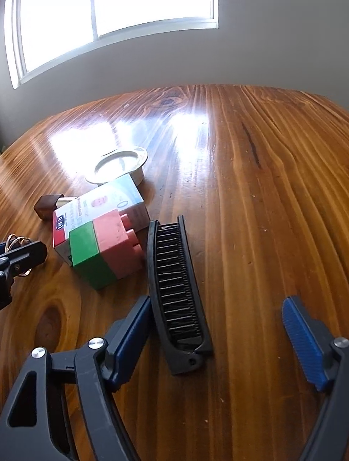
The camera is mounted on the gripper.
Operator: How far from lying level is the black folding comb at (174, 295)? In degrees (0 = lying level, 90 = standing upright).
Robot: 4 degrees
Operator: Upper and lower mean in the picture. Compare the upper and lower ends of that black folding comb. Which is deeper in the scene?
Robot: the upper end
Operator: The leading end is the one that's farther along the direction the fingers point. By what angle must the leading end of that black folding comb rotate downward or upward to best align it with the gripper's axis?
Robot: turn it downward by 42 degrees
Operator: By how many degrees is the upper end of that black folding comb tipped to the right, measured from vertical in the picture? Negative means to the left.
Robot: -10
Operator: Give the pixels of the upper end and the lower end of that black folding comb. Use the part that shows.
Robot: (163, 217) and (191, 372)
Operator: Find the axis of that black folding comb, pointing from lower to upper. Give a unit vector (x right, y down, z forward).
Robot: x=-0.13, y=-0.78, z=0.62
